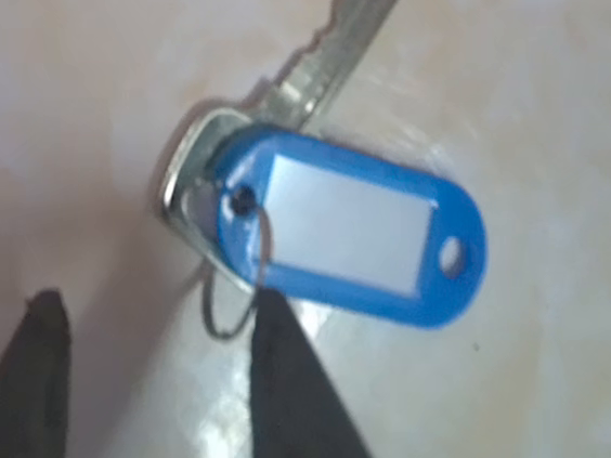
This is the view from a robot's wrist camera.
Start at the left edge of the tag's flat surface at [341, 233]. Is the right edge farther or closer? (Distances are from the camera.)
Farther.
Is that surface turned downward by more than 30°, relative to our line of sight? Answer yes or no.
No.
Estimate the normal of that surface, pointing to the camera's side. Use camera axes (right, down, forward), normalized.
(0.45, 0.28, -0.85)
